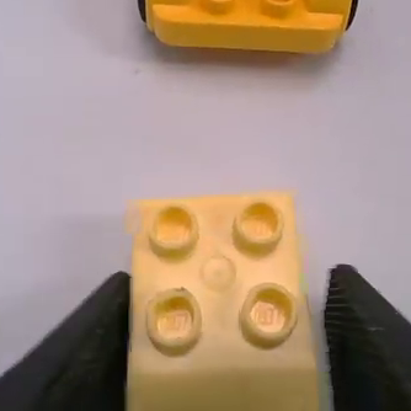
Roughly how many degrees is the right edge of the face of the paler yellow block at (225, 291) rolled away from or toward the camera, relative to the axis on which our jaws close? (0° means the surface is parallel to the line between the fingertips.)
away by 2°
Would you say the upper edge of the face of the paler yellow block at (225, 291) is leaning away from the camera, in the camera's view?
yep
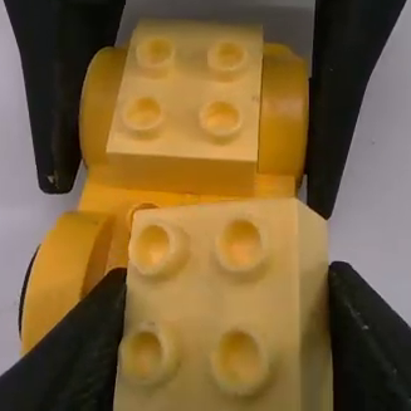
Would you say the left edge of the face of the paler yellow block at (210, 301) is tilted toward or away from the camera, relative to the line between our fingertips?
away
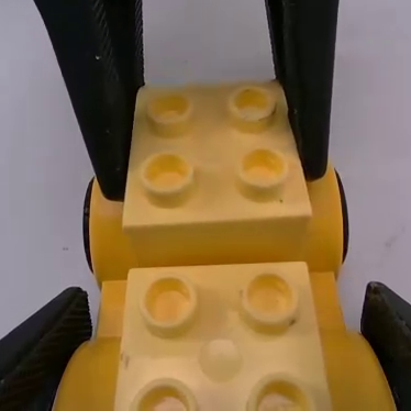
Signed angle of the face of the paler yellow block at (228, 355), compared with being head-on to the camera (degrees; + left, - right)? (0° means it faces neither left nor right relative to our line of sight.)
3
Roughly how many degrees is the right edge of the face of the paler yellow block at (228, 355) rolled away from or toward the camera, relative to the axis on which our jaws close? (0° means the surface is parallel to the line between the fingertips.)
toward by 3°
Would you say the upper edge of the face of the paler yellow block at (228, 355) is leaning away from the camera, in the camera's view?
yep
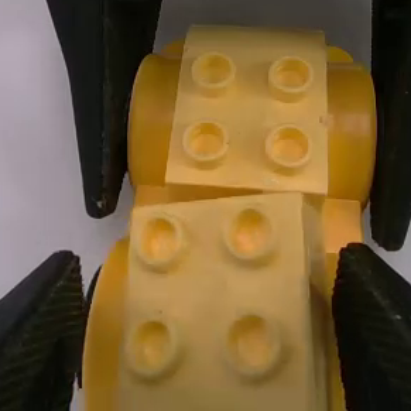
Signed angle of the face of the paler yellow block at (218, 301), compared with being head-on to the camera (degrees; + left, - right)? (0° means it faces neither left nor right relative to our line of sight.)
5
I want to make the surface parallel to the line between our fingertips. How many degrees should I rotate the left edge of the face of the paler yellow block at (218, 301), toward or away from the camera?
turn it toward the camera by 6°
